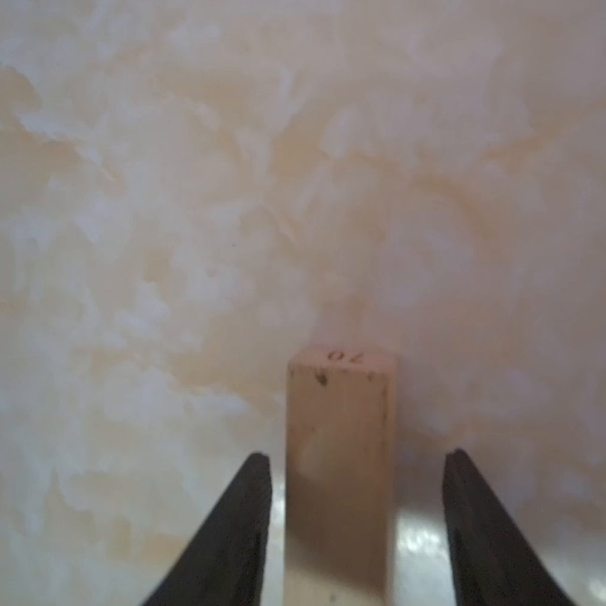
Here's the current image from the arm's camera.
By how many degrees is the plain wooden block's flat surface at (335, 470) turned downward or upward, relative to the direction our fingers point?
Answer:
Upward by 28 degrees
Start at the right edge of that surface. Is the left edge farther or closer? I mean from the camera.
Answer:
Farther
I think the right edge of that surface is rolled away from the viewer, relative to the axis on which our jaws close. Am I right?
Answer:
No
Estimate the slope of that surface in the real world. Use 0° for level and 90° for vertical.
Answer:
3 degrees
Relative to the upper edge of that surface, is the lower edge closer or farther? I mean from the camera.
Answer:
Farther
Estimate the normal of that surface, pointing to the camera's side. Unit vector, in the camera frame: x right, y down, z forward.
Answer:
x=-0.30, y=0.11, z=-0.95
